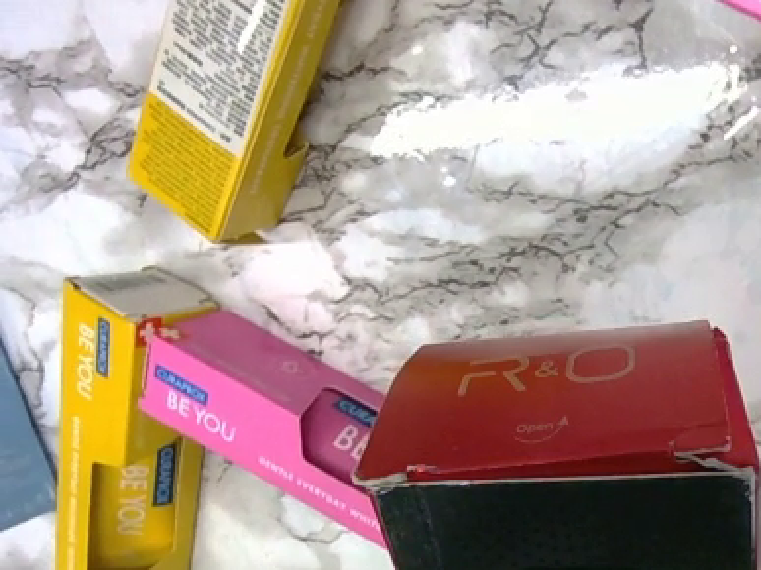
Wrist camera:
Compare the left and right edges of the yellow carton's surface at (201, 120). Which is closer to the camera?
Right.
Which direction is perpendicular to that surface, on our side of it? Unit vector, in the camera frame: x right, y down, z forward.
[-0.54, 0.22, -0.81]
